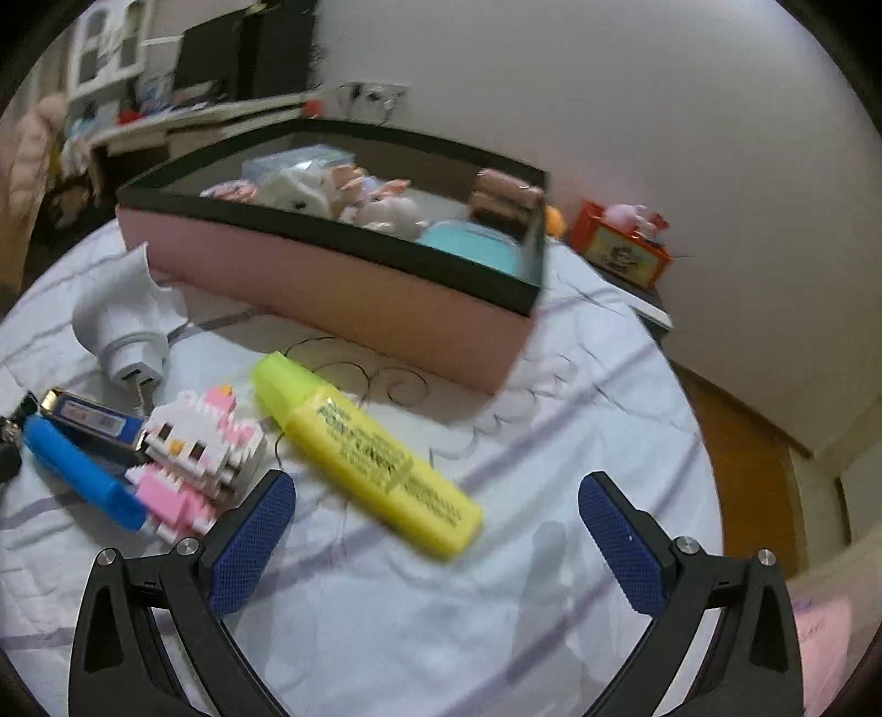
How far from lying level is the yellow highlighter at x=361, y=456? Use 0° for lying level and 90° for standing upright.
3°
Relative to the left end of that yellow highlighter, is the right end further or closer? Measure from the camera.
closer
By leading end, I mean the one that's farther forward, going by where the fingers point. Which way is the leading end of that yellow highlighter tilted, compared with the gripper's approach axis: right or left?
left
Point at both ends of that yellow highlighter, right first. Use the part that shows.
x=469, y=542 and x=260, y=360
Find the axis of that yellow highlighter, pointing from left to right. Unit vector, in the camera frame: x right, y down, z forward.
(0.79, 0.57, -0.25)
